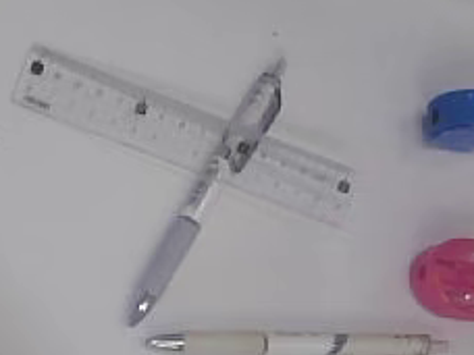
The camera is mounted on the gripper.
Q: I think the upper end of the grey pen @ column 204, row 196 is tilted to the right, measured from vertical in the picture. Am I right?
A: yes
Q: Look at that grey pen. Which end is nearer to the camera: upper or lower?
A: lower
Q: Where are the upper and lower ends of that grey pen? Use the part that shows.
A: column 286, row 61 and column 127, row 323
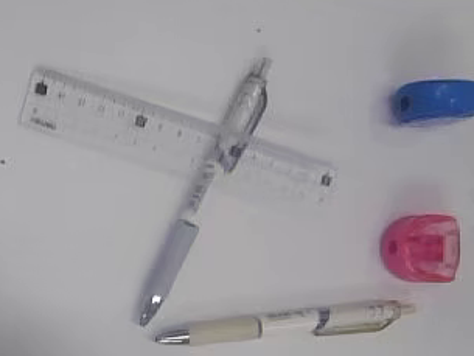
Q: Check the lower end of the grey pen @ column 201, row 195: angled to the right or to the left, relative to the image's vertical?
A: left
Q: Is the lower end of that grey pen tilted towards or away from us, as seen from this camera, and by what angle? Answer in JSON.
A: {"direction": "towards", "degrees": 16}
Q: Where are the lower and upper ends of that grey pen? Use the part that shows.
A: column 137, row 323 and column 270, row 60
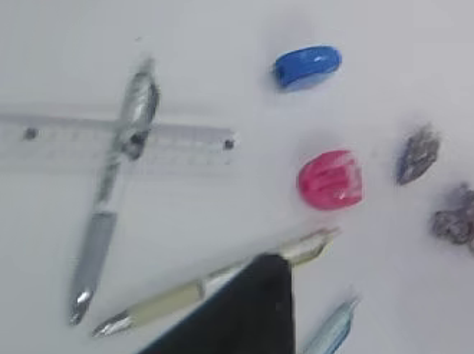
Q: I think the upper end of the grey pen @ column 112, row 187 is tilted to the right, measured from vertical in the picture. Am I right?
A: yes
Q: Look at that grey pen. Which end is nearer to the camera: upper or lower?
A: lower
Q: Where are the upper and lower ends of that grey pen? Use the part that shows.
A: column 151, row 59 and column 70, row 324
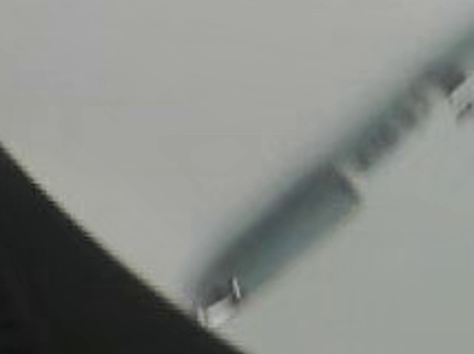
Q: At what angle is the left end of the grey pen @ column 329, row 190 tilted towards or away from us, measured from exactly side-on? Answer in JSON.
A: {"direction": "towards", "degrees": 4}
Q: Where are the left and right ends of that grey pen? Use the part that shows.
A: column 192, row 313 and column 473, row 61
